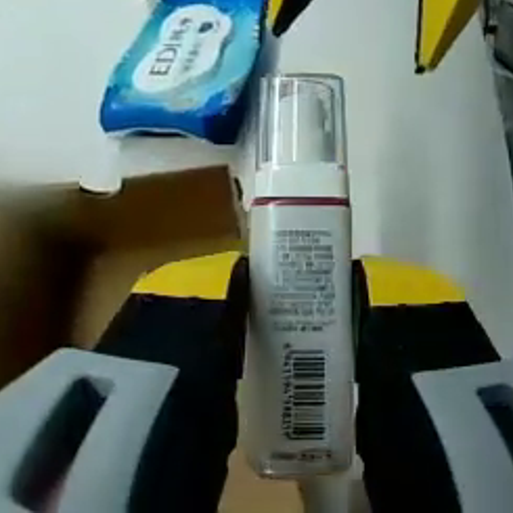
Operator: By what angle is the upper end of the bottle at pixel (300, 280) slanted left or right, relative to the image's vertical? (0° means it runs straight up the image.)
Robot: 0°
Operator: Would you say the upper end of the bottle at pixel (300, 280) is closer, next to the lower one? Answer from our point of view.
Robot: no
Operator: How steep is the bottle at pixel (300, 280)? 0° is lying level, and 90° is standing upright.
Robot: 8°
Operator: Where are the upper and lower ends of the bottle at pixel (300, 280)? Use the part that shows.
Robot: (299, 76) and (300, 478)
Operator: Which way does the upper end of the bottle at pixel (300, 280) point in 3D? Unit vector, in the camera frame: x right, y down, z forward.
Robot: x=0.04, y=-0.98, z=0.19
